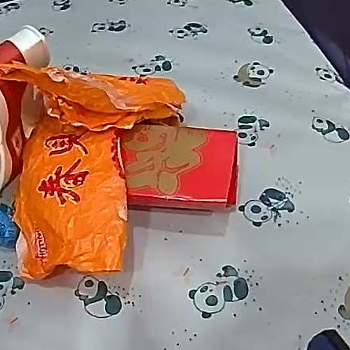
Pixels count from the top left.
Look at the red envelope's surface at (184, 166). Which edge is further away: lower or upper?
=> the upper edge
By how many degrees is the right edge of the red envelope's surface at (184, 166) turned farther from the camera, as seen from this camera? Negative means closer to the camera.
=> -4
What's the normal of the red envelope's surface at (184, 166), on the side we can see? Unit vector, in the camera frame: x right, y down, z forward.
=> [-0.08, -0.50, -0.86]
